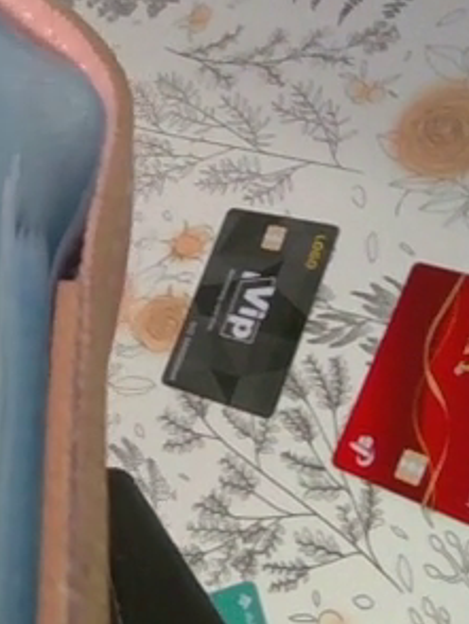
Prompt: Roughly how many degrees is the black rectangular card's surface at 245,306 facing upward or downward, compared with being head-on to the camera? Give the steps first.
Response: Normal (right, down, forward): x=-0.39, y=-0.36, z=-0.85
Result: upward by 23°

